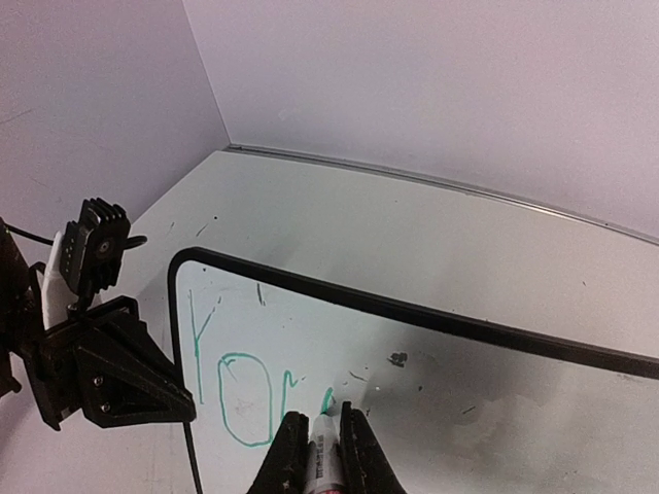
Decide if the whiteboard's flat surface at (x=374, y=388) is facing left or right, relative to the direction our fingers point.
left

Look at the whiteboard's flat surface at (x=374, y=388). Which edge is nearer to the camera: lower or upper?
upper

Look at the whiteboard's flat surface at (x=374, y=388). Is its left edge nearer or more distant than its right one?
more distant

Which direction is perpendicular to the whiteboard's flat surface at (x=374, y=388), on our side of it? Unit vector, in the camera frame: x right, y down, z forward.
(-0.46, 0.18, -0.87)

